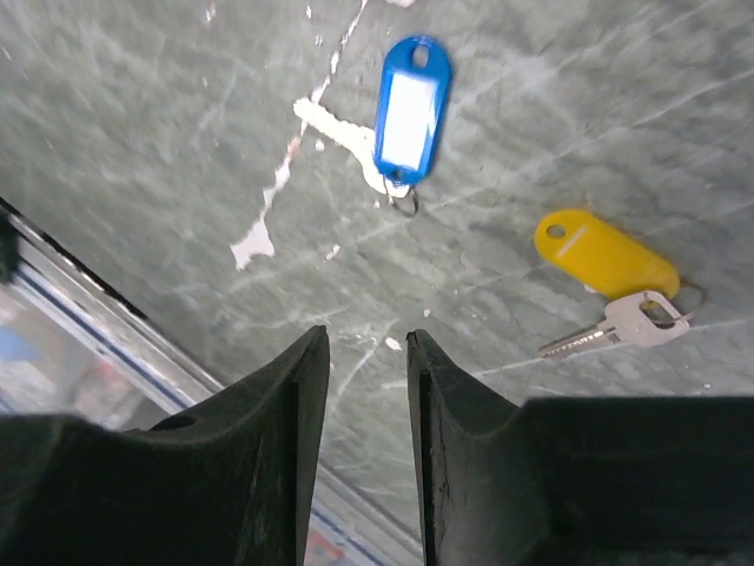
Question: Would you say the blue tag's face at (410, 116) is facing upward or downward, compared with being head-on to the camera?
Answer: Down.

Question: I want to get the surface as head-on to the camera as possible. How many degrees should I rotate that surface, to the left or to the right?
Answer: Turn it 20 degrees right.

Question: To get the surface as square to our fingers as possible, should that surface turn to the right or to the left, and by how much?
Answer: Turn it 23 degrees right.

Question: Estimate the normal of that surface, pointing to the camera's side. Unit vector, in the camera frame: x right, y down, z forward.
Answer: x=-0.40, y=0.50, z=-0.77

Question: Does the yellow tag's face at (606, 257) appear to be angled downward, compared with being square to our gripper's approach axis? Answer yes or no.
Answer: No.

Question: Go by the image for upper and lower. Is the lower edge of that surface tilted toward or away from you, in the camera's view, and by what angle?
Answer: 29 degrees away.

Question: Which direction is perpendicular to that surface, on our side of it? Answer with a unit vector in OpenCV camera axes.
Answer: x=-0.40, y=0.53, z=-0.75

